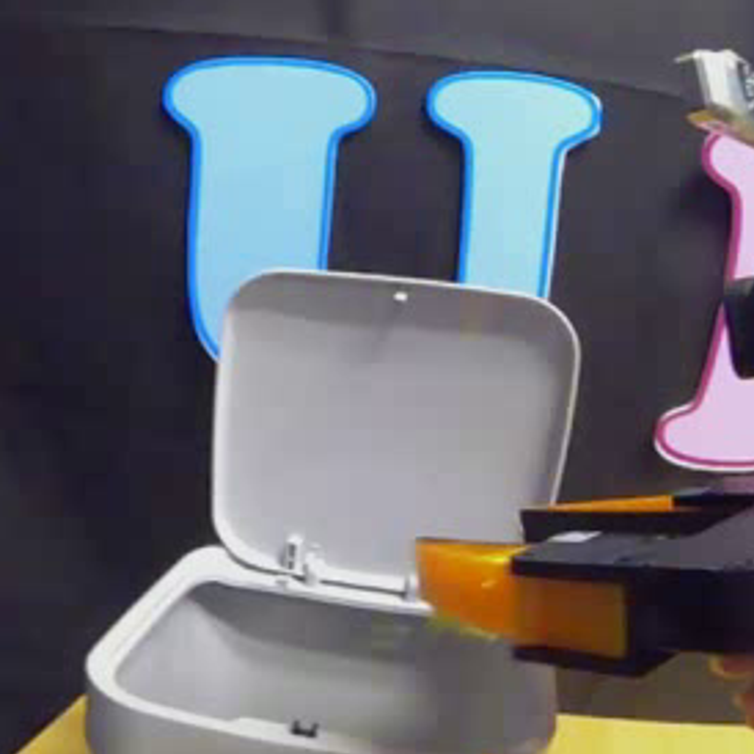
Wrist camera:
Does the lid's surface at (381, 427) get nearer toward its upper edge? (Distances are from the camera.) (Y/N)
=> Y
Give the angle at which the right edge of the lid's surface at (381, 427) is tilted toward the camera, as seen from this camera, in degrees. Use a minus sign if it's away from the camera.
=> 3
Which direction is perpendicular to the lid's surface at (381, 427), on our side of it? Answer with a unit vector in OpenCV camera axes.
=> (-0.05, 0.29, -0.95)
